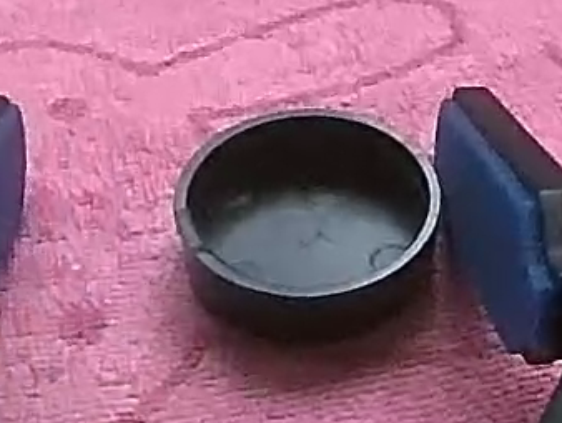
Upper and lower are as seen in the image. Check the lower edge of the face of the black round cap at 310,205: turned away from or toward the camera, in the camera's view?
toward
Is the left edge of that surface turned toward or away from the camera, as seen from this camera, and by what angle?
away by 4 deg
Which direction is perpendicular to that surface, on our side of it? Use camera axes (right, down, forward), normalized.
x=-0.09, y=-0.29, z=-0.95
